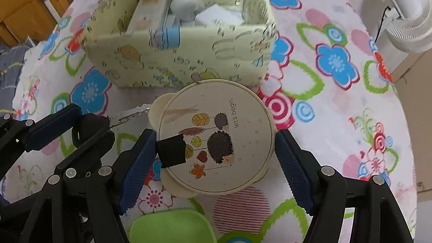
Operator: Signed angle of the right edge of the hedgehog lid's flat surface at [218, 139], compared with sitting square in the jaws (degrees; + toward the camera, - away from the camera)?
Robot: 3
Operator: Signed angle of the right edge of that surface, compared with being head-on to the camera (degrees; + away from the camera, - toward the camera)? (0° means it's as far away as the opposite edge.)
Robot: -3
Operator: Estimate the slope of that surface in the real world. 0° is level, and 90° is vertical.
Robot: 8 deg
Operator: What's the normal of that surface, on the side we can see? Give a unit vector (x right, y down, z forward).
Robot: x=-0.06, y=-0.18, z=-0.98
